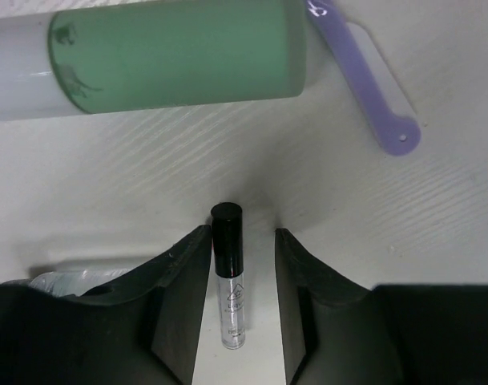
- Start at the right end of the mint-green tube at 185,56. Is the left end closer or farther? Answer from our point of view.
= Farther.
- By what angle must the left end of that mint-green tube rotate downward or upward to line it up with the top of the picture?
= Turn it up by 4°.
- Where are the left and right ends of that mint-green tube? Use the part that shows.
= 52,65 and 304,49
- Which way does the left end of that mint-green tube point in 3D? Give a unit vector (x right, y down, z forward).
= x=-1.00, y=0.03, z=0.09
